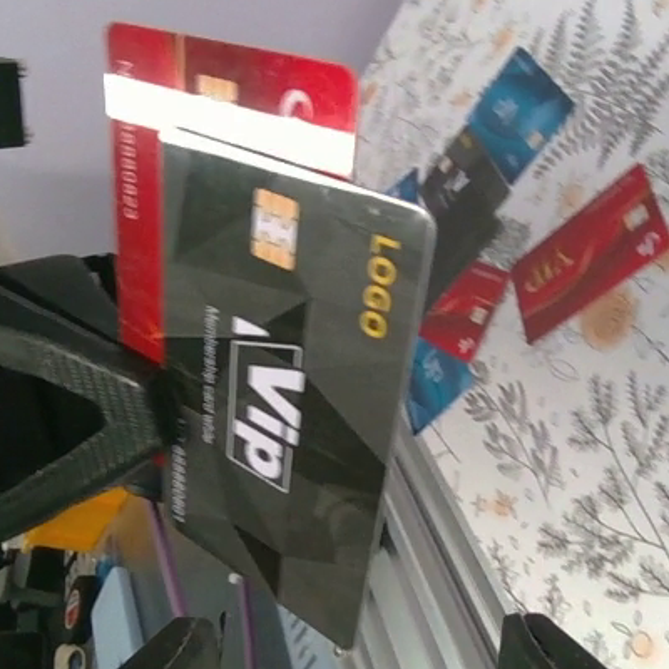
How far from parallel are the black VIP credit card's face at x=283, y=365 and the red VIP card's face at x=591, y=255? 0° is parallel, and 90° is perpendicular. 38°.
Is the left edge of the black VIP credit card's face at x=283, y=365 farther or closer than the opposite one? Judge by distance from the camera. Farther.
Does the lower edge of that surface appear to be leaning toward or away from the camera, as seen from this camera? Away.
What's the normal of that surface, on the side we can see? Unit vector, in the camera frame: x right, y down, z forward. (-0.63, 0.27, -0.73)
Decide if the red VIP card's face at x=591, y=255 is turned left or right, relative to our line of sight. Left.
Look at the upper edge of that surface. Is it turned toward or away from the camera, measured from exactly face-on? Away.
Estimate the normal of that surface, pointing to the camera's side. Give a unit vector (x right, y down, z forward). (-0.83, -0.29, -0.47)
